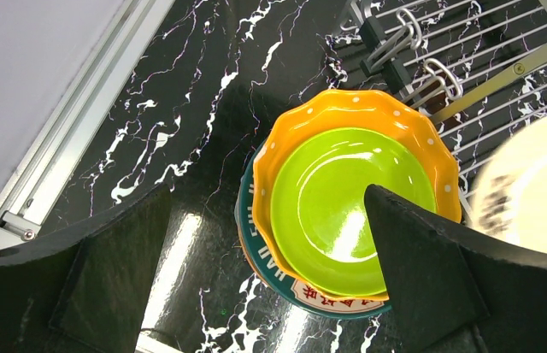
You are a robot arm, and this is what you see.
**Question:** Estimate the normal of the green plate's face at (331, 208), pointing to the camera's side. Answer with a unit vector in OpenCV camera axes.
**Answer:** x=0.07, y=-0.07, z=-1.00

